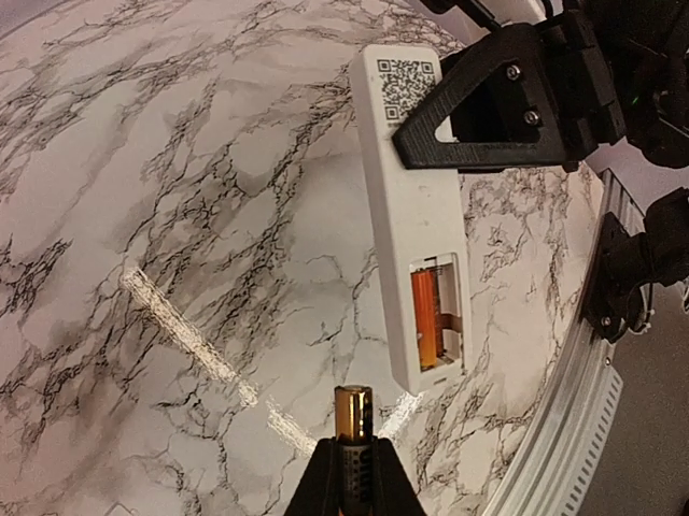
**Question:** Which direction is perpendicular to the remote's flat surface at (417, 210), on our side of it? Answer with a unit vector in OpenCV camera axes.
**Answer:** (0.30, 0.13, -0.94)

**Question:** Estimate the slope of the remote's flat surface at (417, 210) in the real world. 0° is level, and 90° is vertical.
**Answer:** 28°

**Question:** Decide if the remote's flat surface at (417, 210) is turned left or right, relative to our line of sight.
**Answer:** Right

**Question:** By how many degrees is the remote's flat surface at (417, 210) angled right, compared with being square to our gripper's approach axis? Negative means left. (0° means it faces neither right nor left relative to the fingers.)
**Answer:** 20

